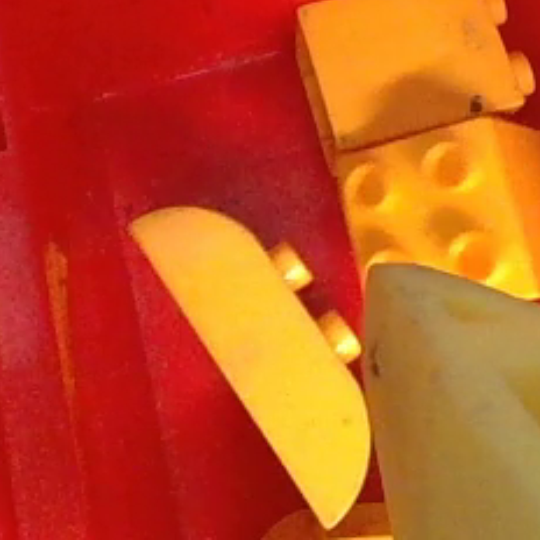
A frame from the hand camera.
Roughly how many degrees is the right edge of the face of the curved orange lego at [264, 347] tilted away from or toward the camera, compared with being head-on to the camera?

2 degrees away

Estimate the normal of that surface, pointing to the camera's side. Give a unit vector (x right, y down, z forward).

(0.04, -0.10, -0.99)

